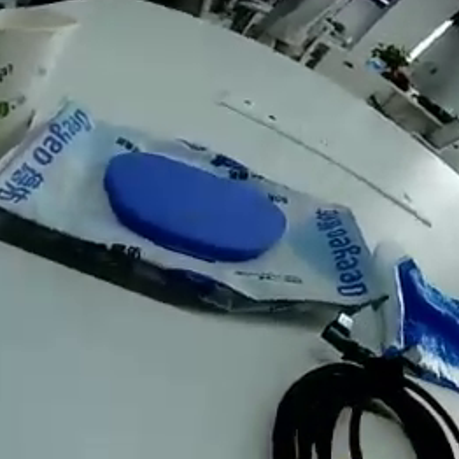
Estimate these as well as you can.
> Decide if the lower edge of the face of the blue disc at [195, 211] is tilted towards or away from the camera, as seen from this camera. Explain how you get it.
Normal (right, down, forward): x=0.40, y=-0.73, z=-0.55
Result: Towards
